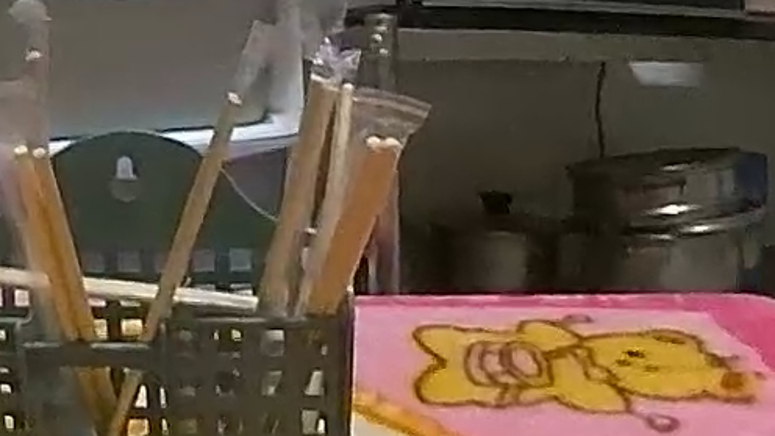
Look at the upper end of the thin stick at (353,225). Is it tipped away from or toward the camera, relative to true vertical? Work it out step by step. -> Ends: upper (389,136); lower (317,315)
Axis, lower to upper (right, down, forward): [0.33, -0.76, -0.56]
Up: [-0.01, -0.99, -0.17]
Result: toward
